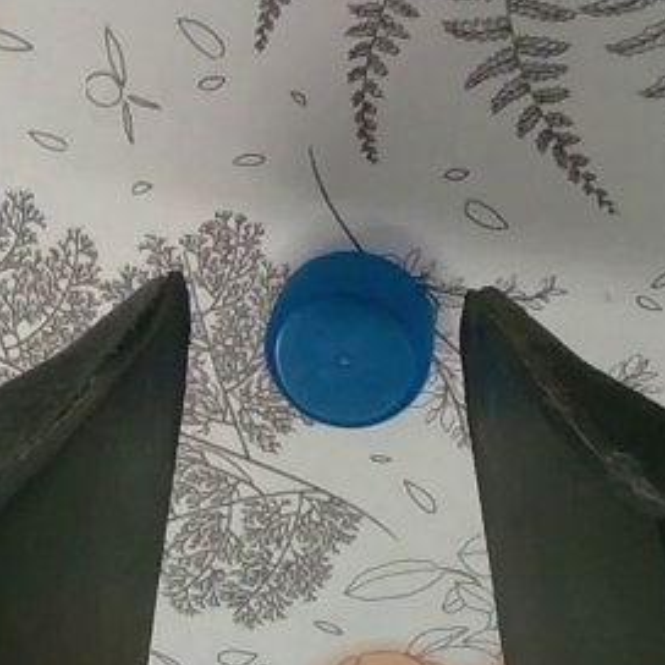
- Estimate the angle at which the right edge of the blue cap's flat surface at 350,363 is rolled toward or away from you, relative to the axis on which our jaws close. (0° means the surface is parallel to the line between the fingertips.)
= Away by 4 degrees
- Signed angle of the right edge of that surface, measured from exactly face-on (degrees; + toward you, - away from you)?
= -6
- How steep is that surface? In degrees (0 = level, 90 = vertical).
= 14 degrees
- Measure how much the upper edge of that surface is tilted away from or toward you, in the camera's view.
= Toward by 34 degrees
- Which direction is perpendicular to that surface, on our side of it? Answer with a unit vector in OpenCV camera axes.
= [0.07, 0.54, -0.84]
